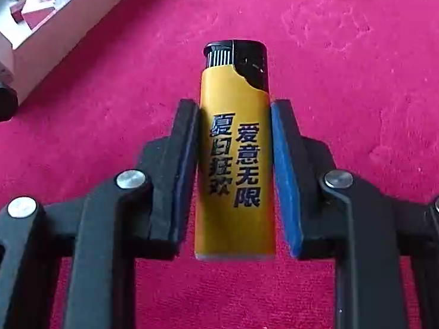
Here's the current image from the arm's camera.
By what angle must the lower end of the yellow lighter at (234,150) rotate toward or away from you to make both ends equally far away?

Turn it away from me by 19°

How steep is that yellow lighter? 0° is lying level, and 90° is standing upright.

11°

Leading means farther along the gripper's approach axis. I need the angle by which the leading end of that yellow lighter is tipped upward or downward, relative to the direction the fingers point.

Upward by 36°

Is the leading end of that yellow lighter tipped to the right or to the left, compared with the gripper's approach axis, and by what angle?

To the right by 1°

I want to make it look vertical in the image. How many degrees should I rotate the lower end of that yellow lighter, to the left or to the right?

0°

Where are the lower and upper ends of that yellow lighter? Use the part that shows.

(233,260) and (235,40)

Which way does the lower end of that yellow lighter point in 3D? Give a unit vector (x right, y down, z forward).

[-0.03, 0.96, -0.26]

